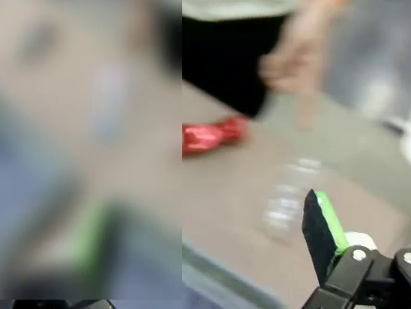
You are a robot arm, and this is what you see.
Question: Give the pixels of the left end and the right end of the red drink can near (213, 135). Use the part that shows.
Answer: (179, 144) and (248, 126)

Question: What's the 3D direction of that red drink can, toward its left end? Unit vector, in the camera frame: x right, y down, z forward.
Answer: [-0.96, 0.25, -0.11]

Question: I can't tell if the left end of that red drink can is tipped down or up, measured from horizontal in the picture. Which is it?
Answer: Down

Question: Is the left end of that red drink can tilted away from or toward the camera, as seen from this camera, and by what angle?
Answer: 9 degrees toward

